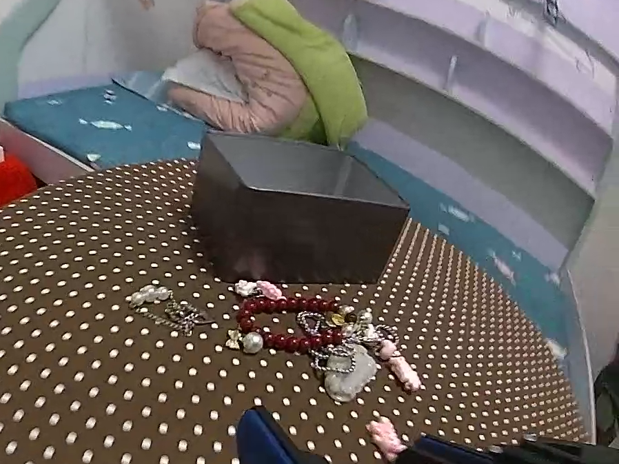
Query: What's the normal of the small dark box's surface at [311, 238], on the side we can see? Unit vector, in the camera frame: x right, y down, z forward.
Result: x=0.44, y=0.55, z=-0.71
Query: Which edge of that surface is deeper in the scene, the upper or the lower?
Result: the lower edge
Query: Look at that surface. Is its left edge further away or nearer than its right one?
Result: nearer
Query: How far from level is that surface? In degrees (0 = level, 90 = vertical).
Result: 89°
